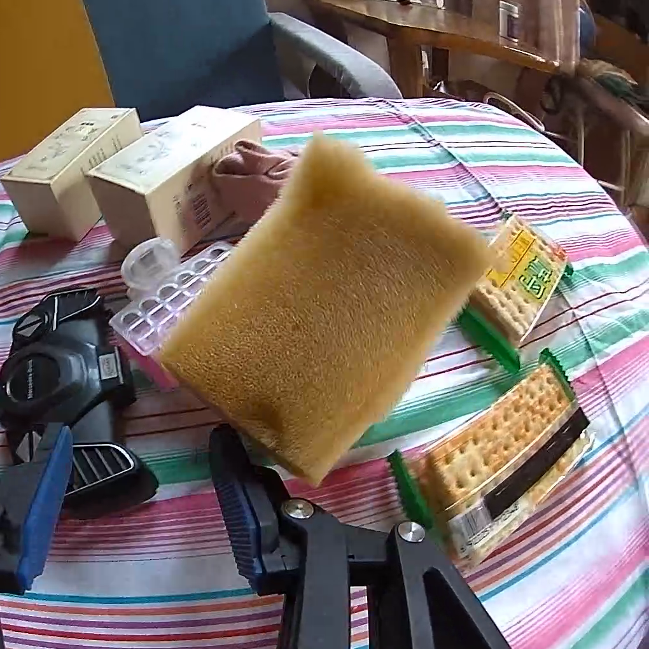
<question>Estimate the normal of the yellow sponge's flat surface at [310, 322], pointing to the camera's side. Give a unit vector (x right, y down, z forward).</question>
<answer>[0.09, -0.10, -0.99]</answer>
